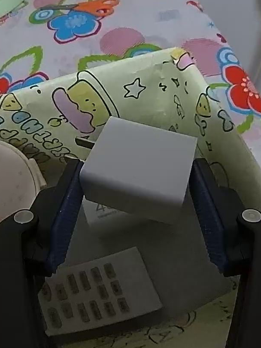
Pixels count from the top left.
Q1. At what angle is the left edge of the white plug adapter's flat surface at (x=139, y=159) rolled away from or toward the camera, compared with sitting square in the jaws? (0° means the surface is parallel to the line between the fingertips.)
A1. 1° toward the camera

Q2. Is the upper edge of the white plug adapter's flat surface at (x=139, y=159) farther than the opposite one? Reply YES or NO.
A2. YES

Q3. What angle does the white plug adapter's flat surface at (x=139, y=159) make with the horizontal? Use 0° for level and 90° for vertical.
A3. 9°

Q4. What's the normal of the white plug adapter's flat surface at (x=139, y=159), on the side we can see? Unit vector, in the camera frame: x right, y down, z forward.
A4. [0.00, -0.49, -0.87]

